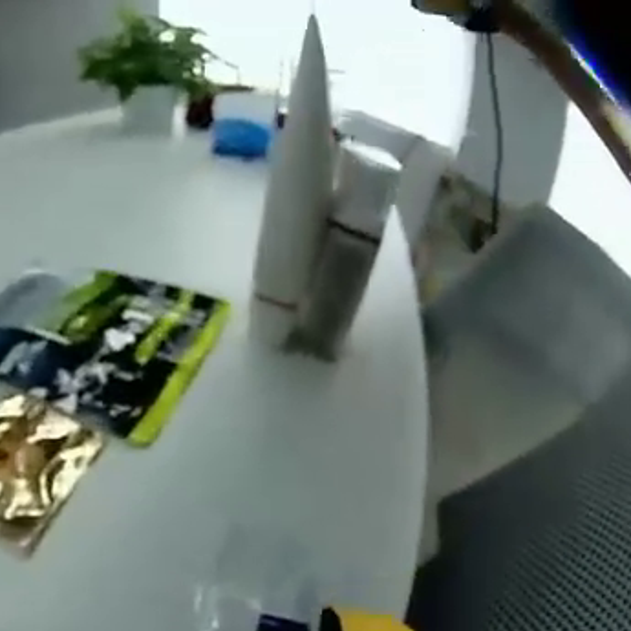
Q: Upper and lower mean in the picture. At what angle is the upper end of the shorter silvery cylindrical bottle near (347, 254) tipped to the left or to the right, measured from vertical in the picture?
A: Right by 17°.
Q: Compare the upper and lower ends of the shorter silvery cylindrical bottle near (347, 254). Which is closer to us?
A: Upper.
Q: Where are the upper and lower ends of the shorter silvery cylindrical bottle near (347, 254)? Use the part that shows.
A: (375, 148) and (309, 360)
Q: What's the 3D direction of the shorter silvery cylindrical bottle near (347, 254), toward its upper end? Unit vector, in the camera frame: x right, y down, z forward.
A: [0.33, -0.83, -0.46]
